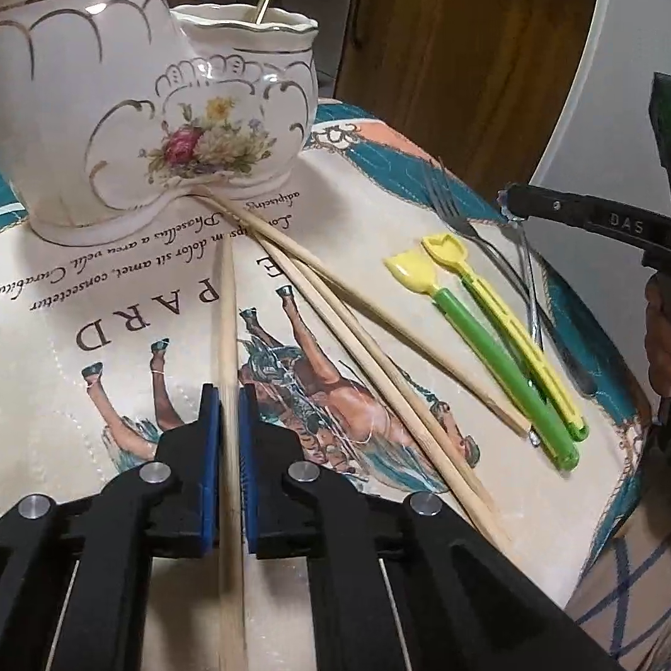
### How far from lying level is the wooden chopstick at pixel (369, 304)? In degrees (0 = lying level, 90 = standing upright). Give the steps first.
Ends: right (526, 434); left (197, 185)
Axis, left to right (right, down, forward): [0.78, 0.61, -0.12]
Up: [0.28, -0.57, -0.77]
Result: 2 degrees

